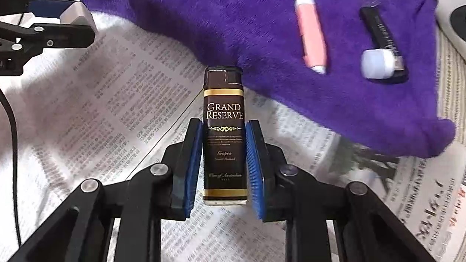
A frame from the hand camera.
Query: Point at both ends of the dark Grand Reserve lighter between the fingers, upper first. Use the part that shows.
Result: (224, 66) and (225, 205)
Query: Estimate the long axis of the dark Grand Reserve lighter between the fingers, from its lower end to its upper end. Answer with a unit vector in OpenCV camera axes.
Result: x=-0.02, y=-0.98, z=0.22
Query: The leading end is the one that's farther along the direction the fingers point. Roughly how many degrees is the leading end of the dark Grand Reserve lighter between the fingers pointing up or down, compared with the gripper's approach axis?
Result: 47 degrees up
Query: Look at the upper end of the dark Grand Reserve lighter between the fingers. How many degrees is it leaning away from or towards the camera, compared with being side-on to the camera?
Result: 13 degrees away
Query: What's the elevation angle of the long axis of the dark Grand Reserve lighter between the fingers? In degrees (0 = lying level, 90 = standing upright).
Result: 3 degrees
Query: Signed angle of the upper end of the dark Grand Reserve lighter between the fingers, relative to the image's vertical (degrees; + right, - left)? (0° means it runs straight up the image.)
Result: 0
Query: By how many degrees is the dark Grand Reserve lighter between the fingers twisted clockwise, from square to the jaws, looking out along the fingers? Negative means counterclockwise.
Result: 0
